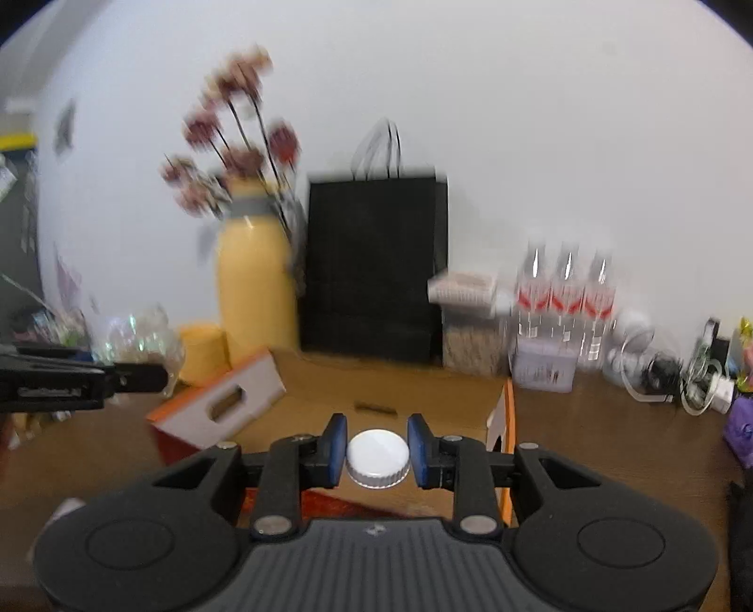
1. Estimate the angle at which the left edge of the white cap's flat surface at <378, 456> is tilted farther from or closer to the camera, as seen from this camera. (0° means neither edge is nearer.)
1 degree farther
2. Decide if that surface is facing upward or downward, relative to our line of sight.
up
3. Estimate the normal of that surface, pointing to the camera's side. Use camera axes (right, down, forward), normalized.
(-0.02, -0.80, -0.60)
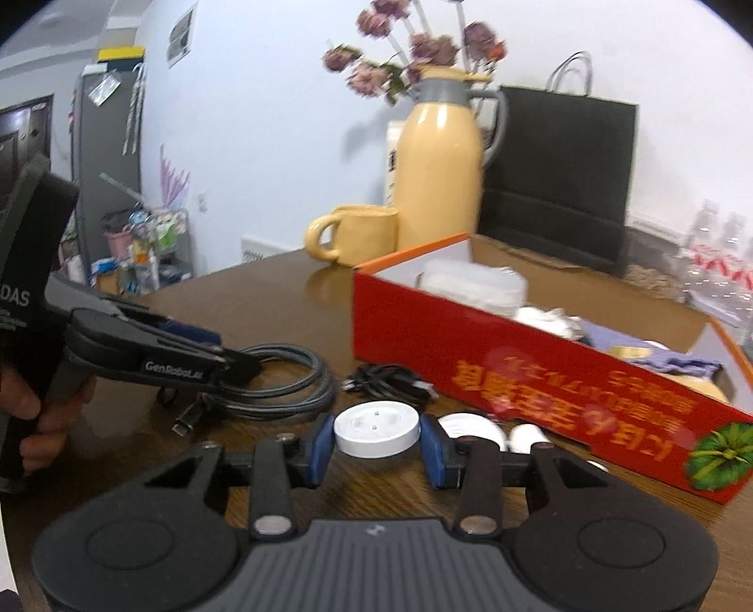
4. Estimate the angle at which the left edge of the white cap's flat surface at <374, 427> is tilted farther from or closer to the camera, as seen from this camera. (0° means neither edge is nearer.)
5 degrees farther
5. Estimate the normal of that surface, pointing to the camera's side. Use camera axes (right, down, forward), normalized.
(-0.05, -0.97, -0.25)
